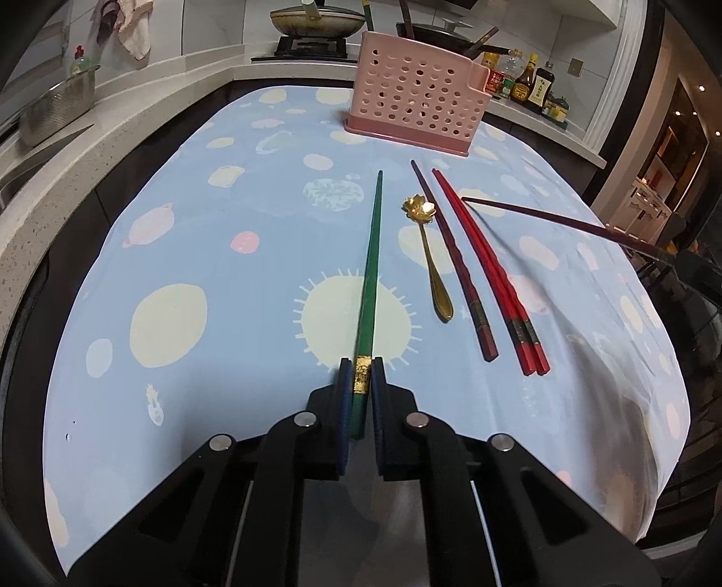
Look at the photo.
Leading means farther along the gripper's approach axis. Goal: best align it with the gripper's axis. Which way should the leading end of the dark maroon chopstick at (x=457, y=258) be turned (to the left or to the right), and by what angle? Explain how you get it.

Ends: upper (x=412, y=159); lower (x=492, y=360)
Axis, lower to upper (right, down, forward): x=-0.07, y=-0.79, z=0.61
Fingers: x=-0.01, y=-0.26, z=0.96
Result: turn it right by 4 degrees

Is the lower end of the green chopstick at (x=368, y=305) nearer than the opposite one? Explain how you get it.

Ends: lower (x=355, y=439); upper (x=380, y=170)
Axis, upper to lower (right, down, forward): x=-0.09, y=0.77, z=-0.63
Result: yes

